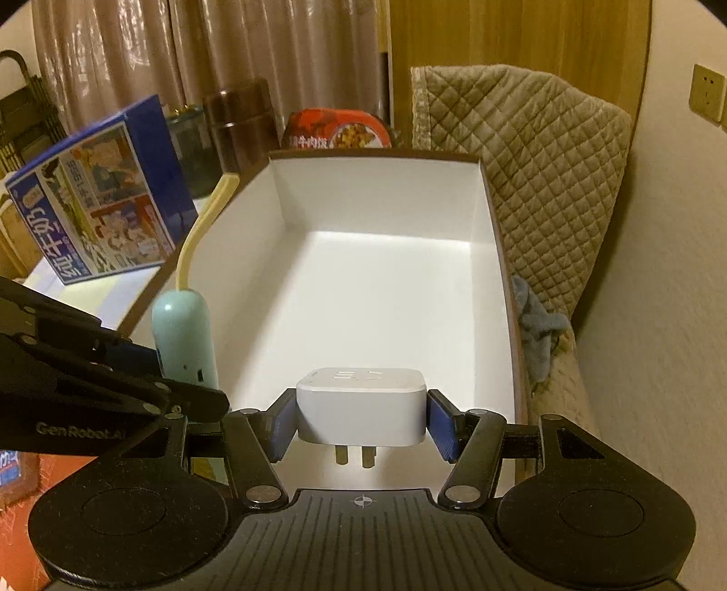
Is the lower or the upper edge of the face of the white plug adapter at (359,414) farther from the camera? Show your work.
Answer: Normal (right, down, forward): [-0.11, 0.08, -0.99]
Result: lower
